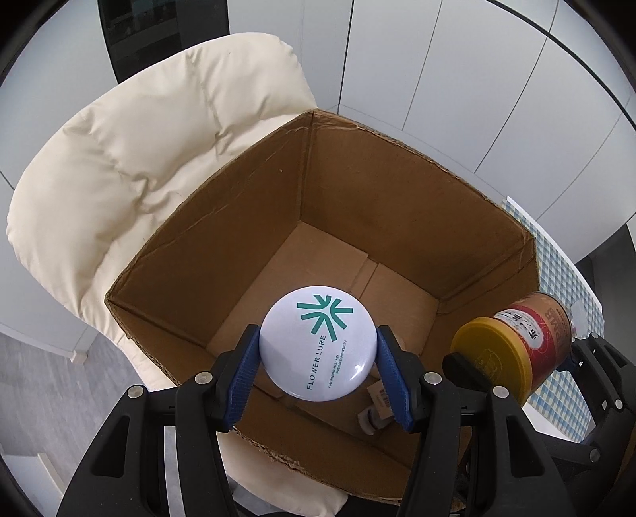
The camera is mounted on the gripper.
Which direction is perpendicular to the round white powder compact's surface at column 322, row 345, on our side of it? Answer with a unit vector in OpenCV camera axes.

x=0.01, y=-0.49, z=-0.87

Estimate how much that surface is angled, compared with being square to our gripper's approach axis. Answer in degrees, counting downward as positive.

-42

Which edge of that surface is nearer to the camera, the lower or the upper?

the lower edge

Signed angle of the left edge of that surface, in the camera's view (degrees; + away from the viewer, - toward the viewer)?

-2

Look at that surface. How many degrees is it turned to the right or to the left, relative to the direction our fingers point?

1 deg to the left

